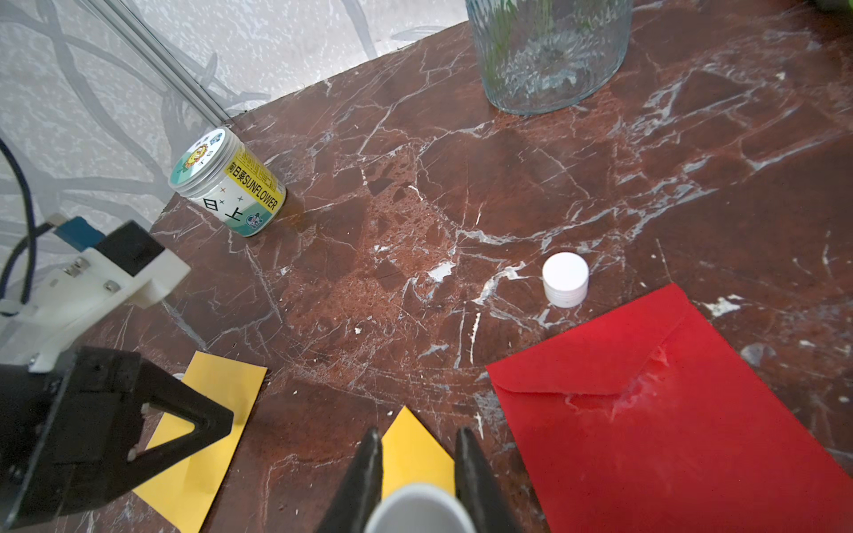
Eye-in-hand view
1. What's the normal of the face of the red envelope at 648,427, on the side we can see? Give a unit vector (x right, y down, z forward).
x=-0.36, y=-0.49, z=-0.80
